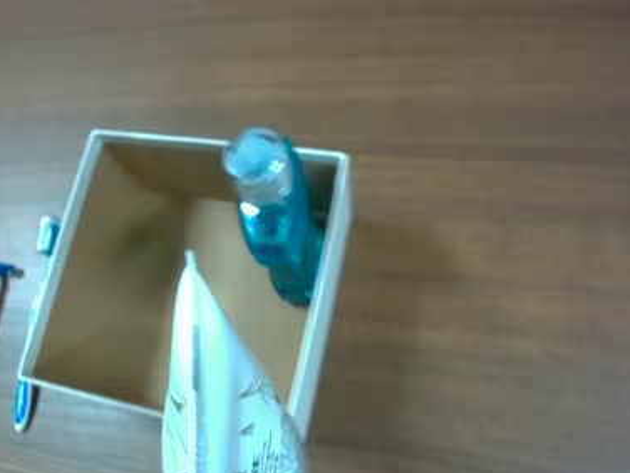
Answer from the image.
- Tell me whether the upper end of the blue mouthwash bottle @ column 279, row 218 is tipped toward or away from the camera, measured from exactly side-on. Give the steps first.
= Ends: upper column 253, row 128; lower column 305, row 304
Axis, lower to upper (right, down, forward): (-0.14, -0.62, -0.77)
Result: Toward.
